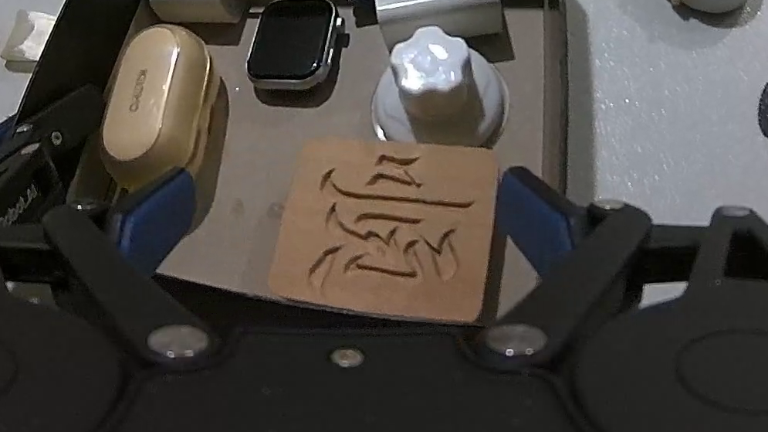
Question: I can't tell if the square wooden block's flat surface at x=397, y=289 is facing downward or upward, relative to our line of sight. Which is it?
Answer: up

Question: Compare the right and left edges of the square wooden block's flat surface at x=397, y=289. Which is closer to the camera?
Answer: right

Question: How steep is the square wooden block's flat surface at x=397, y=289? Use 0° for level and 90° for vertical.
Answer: 3°

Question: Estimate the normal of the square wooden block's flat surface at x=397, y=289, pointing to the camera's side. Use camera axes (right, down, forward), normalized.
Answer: (-0.22, -0.27, -0.94)

